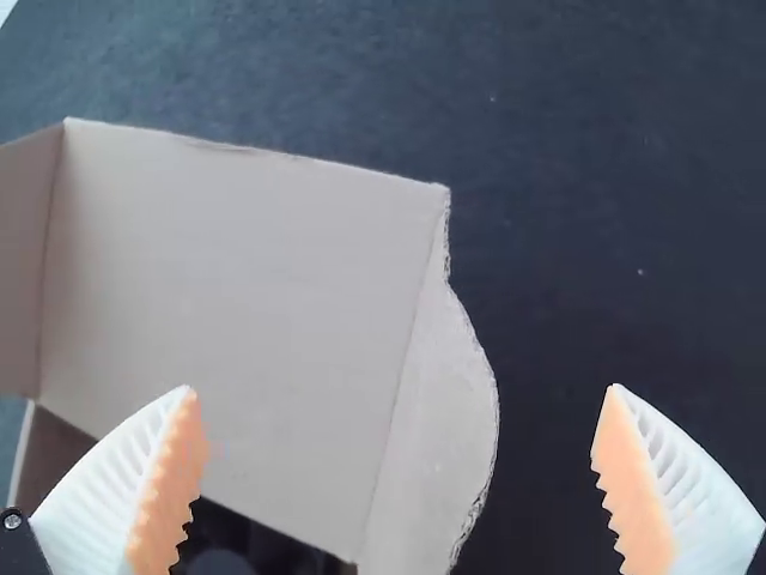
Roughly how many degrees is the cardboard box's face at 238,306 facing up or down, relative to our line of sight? Down by 7°.
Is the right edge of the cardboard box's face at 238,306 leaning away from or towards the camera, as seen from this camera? Towards.
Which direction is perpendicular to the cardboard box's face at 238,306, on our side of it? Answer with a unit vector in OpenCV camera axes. (-0.34, 0.07, -0.94)
